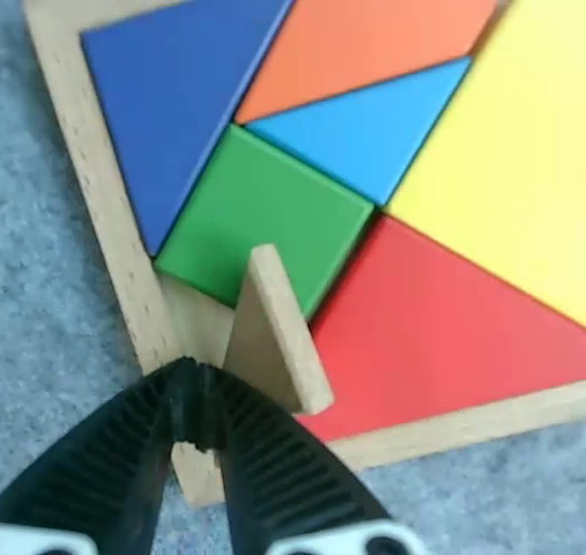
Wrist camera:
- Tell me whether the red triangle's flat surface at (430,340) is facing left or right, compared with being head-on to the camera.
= Right
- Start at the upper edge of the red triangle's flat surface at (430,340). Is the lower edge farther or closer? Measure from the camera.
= Farther
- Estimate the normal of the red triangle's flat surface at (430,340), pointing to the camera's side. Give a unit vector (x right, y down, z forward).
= (0.11, 0.23, -0.97)
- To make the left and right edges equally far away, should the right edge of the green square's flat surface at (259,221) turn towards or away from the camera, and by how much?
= Turn it 1 degree towards the camera
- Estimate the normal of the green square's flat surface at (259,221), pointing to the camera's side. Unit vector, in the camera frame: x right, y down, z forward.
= (0.08, 0.19, -0.98)
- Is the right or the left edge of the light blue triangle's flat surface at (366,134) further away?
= Right
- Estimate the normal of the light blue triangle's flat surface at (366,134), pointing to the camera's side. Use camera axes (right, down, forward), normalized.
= (0.10, 0.17, -0.98)
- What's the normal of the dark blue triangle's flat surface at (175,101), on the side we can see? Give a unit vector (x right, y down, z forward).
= (0.09, 0.20, -0.98)
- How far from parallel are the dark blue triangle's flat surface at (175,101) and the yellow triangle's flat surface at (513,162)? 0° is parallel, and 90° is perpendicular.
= 1 degree
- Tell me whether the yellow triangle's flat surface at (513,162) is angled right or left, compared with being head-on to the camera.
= Right
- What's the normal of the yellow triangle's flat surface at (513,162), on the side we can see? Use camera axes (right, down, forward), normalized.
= (0.12, 0.20, -0.97)
